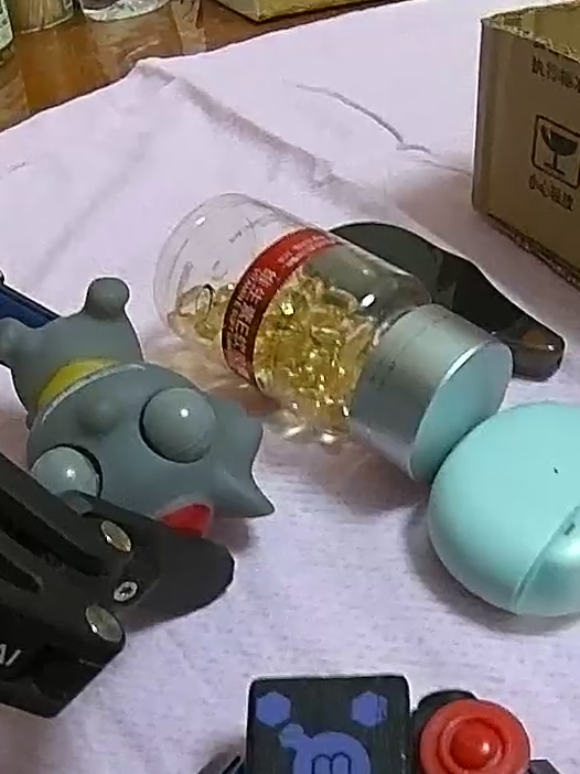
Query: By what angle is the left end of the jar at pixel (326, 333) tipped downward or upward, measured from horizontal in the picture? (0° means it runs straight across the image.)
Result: Upward by 33°.
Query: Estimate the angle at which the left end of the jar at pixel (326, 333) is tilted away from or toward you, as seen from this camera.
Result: Away from me by 31°.
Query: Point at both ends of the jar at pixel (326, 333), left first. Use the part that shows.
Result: (171, 235) and (480, 436)
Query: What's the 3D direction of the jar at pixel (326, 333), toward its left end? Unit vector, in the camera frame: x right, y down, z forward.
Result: x=-0.71, y=-0.51, z=0.49
